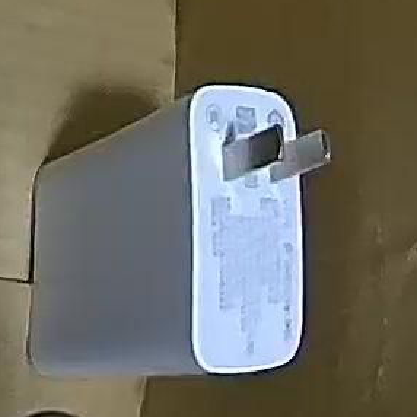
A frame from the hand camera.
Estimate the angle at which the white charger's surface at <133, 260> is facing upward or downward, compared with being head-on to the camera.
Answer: Down by 2 degrees.
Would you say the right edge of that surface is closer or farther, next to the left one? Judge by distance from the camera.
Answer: Closer.
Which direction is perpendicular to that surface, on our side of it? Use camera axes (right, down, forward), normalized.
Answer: (-0.75, 0.01, -0.66)
